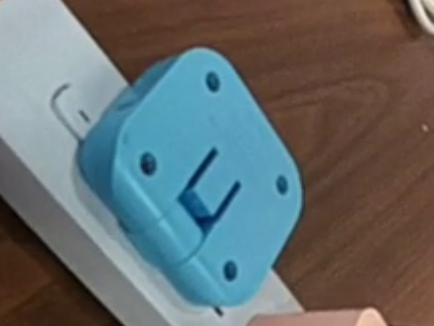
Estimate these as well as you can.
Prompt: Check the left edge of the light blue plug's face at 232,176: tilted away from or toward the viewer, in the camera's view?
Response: toward the viewer

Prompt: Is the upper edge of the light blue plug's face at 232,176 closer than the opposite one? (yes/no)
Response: no

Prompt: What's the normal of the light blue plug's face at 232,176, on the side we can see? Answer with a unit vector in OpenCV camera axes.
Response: [0.70, -0.14, -0.70]

